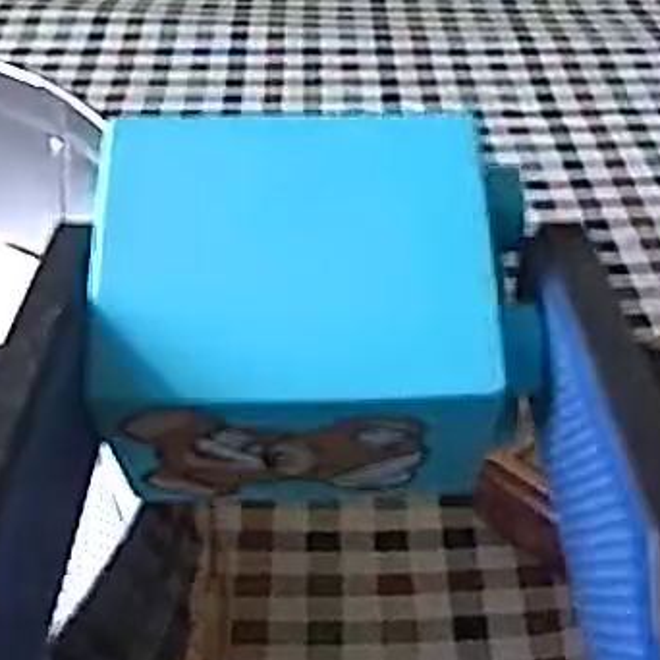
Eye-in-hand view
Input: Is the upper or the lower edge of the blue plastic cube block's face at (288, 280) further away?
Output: upper
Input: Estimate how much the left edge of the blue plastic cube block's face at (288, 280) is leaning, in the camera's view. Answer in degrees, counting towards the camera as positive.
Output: -2
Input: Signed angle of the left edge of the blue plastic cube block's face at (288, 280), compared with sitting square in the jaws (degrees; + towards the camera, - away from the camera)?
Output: -2
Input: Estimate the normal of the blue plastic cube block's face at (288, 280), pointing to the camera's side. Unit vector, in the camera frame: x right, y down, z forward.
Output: x=-0.01, y=-0.39, z=-0.92
